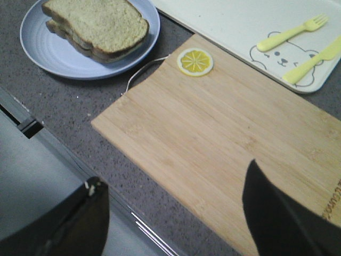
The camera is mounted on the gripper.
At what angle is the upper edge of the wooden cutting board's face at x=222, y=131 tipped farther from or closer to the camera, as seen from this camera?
27° farther.

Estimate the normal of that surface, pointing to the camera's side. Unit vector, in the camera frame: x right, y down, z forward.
[0.04, -0.45, -0.89]

